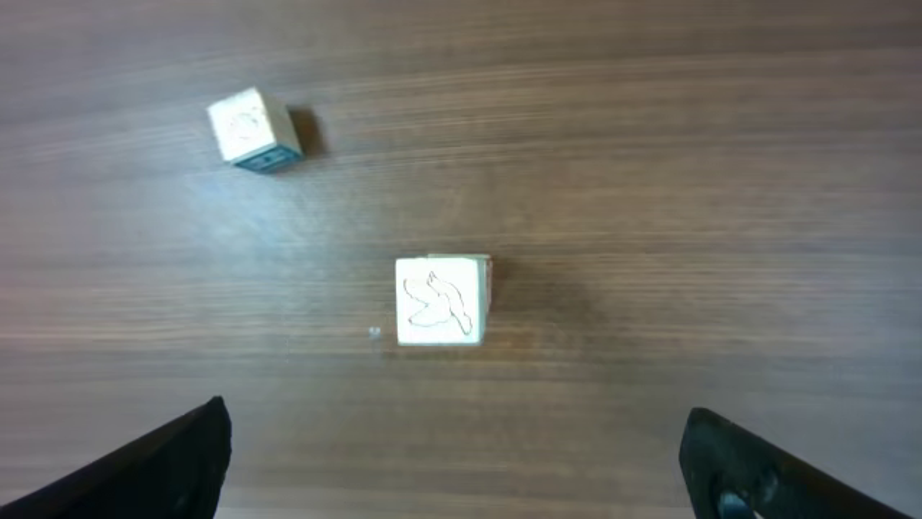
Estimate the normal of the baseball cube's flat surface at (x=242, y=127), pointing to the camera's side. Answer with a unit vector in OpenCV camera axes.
[-0.09, 0.02, -1.00]

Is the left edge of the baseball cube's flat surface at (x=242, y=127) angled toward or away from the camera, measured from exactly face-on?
Away.

